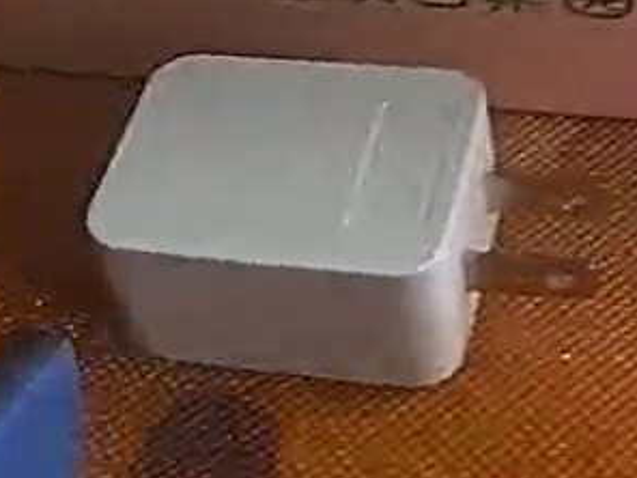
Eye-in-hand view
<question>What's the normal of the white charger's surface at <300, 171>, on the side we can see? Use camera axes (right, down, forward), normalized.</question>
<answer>x=-0.16, y=-0.64, z=-0.75</answer>
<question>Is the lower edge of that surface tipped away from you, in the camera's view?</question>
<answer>No.</answer>
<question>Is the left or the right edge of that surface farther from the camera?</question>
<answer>Left.</answer>
